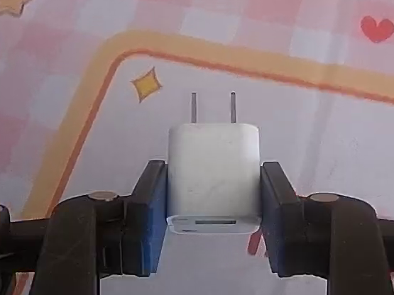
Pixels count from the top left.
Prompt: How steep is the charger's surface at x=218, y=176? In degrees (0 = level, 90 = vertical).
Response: 9°.

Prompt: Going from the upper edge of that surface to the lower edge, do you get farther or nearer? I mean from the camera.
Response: Nearer.

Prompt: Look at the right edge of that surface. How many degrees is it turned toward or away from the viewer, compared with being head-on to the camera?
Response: 4° away.

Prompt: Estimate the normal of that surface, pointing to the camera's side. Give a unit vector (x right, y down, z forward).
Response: [0.03, -0.34, -0.94]

